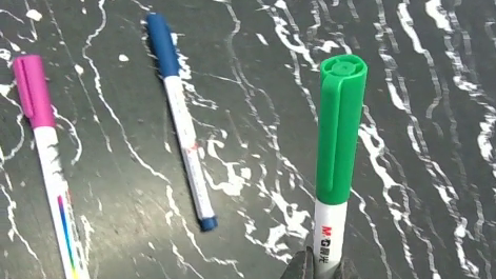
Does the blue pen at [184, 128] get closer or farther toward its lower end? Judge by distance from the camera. closer
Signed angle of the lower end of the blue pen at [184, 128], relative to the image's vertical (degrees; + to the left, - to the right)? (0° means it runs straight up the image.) -14
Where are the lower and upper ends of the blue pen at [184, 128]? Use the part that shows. [209, 230] and [155, 13]
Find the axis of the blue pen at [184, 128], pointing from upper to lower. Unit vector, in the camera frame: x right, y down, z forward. x=0.23, y=0.94, z=-0.24
